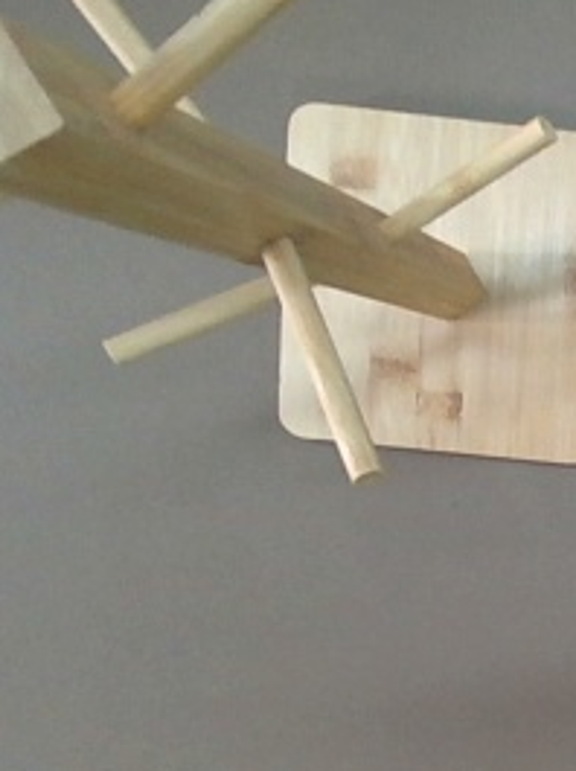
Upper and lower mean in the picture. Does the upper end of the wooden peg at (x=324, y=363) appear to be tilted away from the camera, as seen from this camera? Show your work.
Ends: upper (x=275, y=241); lower (x=369, y=479)
Axis, lower to upper (right, down, forward): [-0.28, -0.84, 0.47]
Result: yes
